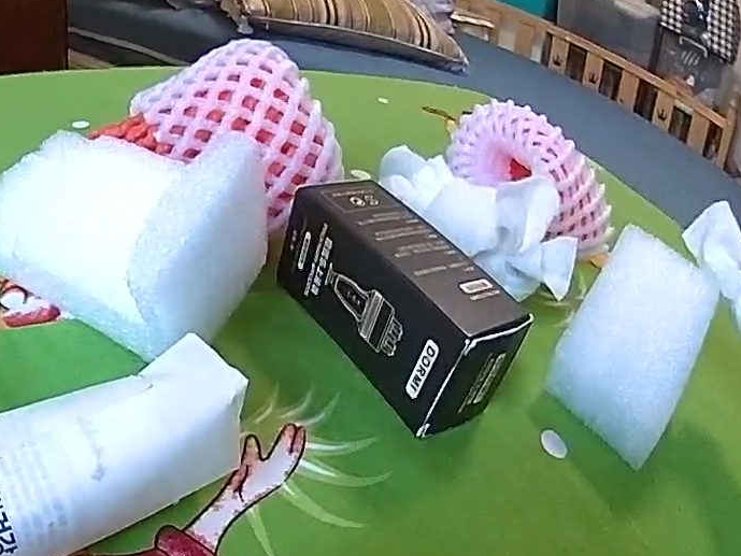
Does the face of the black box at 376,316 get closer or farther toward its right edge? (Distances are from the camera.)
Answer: closer
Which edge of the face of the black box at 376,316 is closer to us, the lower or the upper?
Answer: upper
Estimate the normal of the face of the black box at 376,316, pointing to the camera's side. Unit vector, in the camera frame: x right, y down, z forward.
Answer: [-0.69, 0.12, -0.71]
